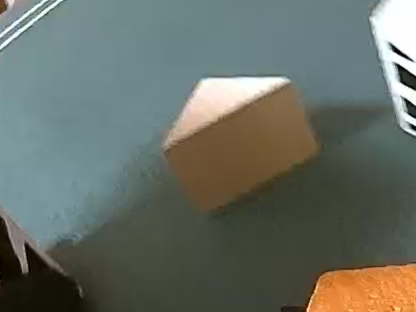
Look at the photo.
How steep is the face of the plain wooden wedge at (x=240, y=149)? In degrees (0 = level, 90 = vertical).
89°
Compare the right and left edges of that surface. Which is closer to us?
left
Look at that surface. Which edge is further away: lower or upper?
lower
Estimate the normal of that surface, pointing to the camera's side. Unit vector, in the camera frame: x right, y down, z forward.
[0.28, 0.60, -0.75]
